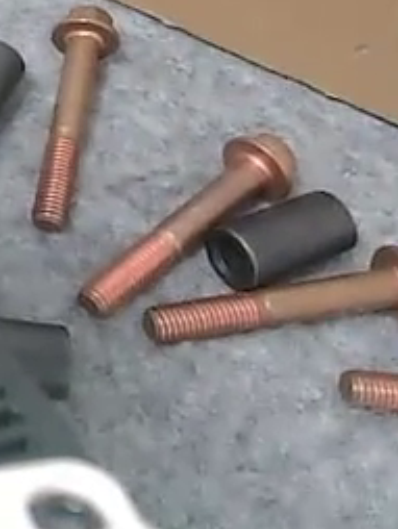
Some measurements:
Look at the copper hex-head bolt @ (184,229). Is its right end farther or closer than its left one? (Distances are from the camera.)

Farther

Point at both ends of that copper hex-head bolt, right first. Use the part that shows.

(285,143) and (87,311)

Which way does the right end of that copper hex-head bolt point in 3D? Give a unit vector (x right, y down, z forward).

[0.64, -0.60, 0.47]

